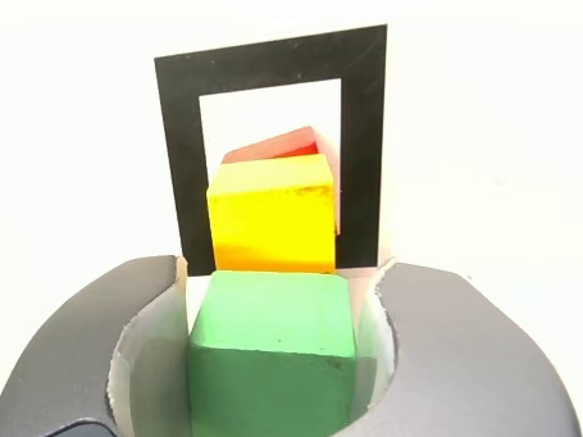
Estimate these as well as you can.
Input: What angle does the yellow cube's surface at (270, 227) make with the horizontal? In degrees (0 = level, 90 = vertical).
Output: 3 degrees
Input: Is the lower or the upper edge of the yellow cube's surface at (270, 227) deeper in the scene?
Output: lower
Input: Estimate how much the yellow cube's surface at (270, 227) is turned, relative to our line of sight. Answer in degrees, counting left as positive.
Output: 4
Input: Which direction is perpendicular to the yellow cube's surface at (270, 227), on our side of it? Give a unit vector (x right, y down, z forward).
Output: (-0.03, 0.29, -0.96)
